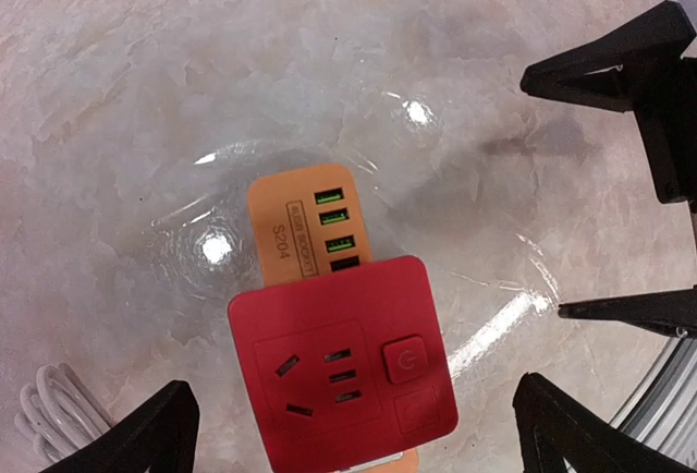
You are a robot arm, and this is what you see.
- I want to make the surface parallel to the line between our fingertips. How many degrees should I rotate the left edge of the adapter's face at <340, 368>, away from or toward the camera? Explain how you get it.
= Normal (right, down, forward): [0.14, -0.13, -0.98]
Line between the fingertips: [1.00, -0.02, -0.01]
Result: Turn it 9° away from the camera
